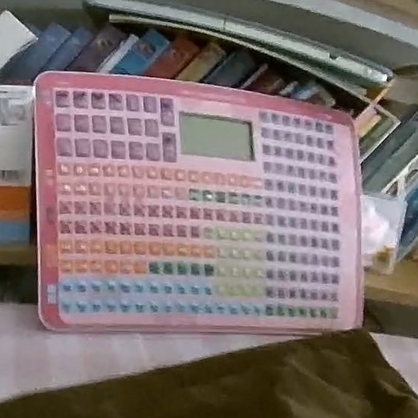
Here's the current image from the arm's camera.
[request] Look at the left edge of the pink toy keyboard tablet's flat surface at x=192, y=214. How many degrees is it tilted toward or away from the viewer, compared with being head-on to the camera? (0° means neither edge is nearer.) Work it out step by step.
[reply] Normal (right, down, forward): (0.40, -0.11, -0.91)
Result: 22° toward the viewer
